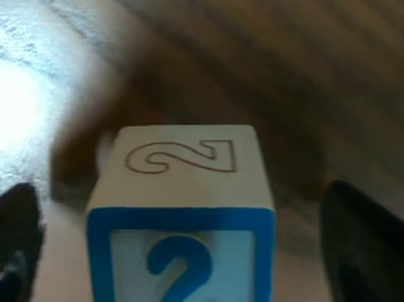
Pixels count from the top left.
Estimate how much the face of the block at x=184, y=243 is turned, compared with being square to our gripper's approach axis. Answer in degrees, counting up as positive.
11

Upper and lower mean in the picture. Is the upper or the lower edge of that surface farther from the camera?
lower

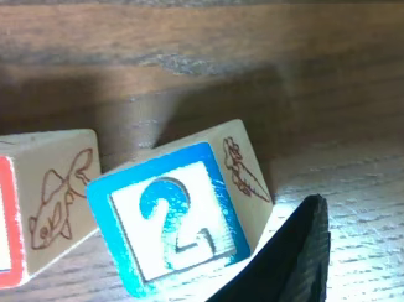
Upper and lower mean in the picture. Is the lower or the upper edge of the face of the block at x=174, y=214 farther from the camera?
lower

